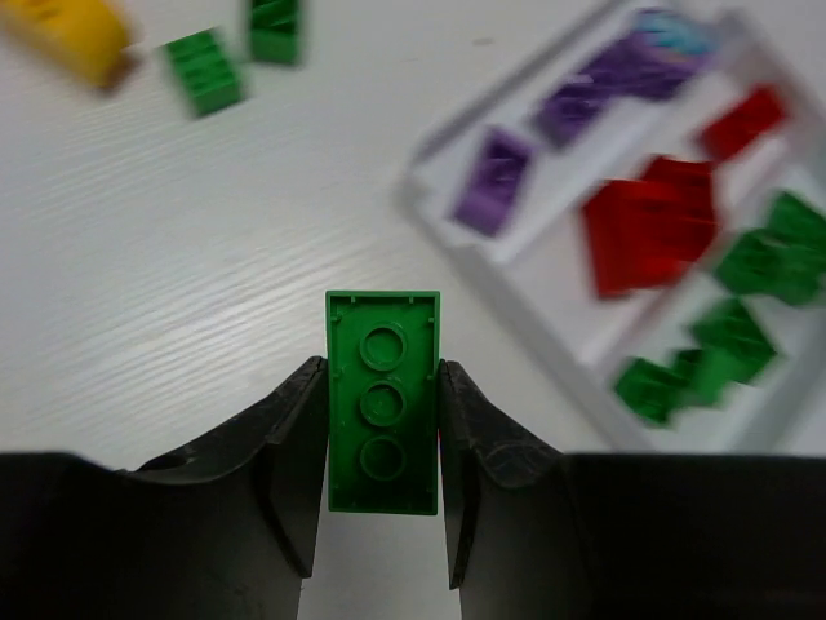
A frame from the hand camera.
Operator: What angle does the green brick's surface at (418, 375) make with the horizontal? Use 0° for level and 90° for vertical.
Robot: 11 degrees
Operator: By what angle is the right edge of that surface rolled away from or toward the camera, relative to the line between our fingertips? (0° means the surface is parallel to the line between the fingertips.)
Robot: away by 3 degrees
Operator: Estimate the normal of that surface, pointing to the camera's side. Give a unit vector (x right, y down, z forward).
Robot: (0.06, -0.10, -0.99)
